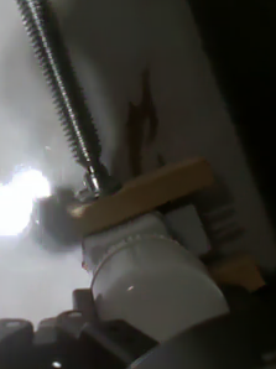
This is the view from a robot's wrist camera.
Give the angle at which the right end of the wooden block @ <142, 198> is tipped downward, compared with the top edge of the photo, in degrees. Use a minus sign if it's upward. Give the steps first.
Ends: right <211, 169>; left <75, 226>
Result: -23
